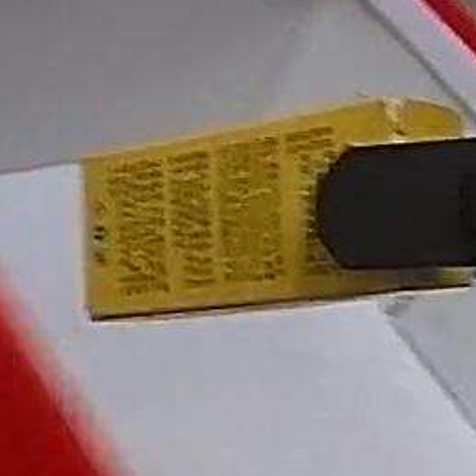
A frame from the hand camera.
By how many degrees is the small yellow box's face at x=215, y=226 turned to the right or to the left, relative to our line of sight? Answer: to the left by 30°
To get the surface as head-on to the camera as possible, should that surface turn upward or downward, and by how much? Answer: turn it downward by 3°
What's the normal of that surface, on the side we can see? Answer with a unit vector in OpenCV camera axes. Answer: (-0.49, -0.03, -0.87)
